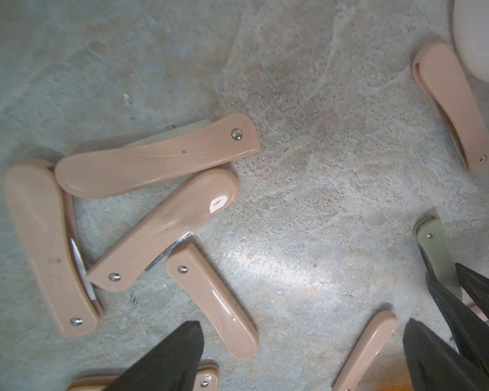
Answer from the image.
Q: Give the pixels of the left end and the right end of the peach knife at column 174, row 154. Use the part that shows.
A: column 61, row 187 and column 256, row 131
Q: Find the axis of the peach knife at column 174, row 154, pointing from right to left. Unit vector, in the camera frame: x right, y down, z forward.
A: (-0.95, 0.31, 0.08)
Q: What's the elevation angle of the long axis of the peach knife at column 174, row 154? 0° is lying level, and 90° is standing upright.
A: 2 degrees
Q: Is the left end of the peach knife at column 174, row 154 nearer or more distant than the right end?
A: More distant
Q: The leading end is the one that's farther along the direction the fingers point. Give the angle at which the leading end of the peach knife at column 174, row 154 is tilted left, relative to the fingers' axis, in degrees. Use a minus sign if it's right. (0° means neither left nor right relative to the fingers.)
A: -73
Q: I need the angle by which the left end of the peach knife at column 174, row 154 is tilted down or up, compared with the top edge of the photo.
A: Down by 16 degrees
